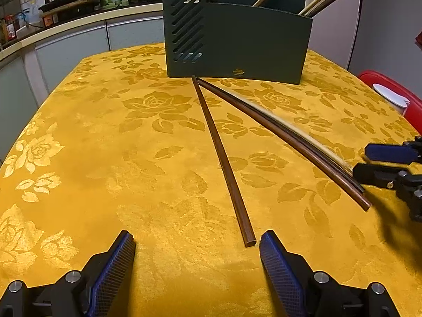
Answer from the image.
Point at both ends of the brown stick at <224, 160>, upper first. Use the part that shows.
<192, 76> and <251, 246>

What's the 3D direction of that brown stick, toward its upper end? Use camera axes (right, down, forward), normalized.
(-0.19, -0.67, 0.72)

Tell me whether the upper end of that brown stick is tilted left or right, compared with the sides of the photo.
Left

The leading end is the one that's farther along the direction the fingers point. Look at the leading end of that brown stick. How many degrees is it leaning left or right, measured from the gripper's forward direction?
9 degrees left

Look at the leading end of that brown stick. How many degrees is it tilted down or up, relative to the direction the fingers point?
33 degrees up

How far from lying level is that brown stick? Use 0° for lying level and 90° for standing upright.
0 degrees

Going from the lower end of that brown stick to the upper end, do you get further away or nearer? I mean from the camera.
Further away

